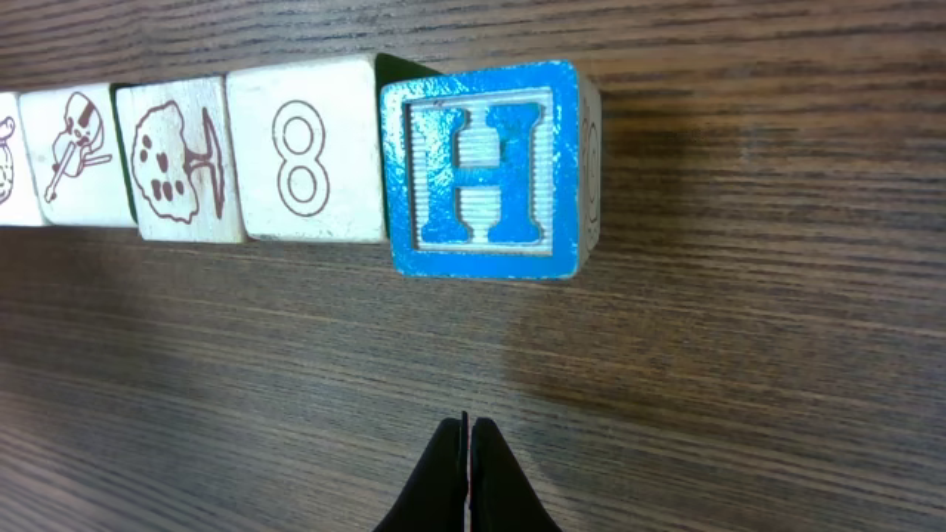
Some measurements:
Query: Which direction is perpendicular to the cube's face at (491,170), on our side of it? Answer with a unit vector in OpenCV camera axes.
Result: x=-0.35, y=0.22, z=-0.91
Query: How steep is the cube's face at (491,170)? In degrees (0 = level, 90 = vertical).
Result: 0°
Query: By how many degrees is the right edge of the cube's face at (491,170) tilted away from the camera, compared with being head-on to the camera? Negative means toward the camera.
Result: -18
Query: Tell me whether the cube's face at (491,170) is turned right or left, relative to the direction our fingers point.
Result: Left
